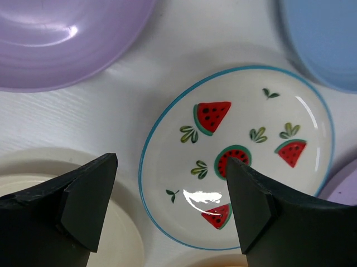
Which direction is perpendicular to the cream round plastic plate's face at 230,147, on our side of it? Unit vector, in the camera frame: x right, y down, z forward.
x=0.18, y=0.34, z=-0.92
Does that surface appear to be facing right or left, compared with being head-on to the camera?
right
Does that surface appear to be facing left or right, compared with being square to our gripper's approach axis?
right
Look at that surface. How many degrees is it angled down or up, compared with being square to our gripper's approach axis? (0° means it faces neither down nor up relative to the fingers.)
30 degrees up
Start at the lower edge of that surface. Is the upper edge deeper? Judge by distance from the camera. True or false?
false
